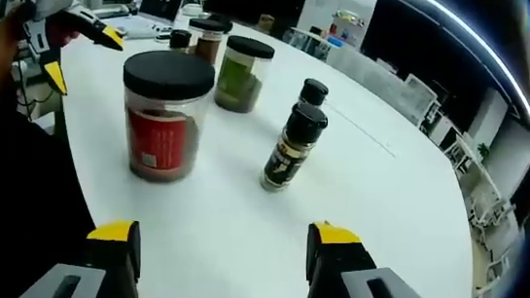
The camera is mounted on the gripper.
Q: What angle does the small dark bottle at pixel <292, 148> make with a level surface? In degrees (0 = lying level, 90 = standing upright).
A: 87°
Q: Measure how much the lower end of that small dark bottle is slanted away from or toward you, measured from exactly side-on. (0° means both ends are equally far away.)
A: 33° away from me
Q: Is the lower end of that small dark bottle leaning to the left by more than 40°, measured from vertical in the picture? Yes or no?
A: no
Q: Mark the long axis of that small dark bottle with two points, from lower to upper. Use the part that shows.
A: <267, 190> and <314, 106>
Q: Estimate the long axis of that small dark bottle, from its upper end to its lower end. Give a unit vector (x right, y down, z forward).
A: [-0.36, 0.75, 0.56]
